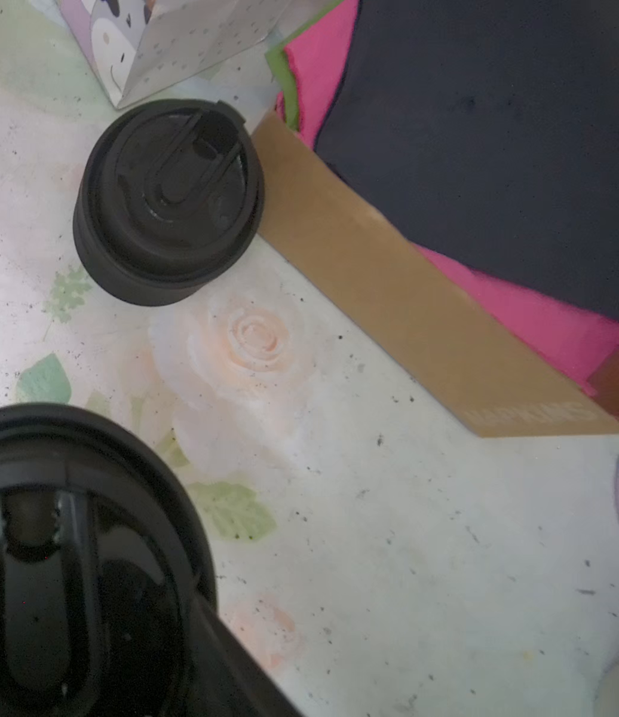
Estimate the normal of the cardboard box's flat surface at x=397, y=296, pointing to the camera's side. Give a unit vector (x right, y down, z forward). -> (-0.48, 0.71, -0.51)
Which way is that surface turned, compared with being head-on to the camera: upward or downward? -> downward
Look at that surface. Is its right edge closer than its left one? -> yep
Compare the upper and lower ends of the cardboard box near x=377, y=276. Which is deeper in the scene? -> the lower end
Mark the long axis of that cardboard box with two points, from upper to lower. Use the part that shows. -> x=245, y=138 and x=548, y=456
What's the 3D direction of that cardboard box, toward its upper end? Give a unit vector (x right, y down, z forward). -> (-0.60, -0.69, -0.40)
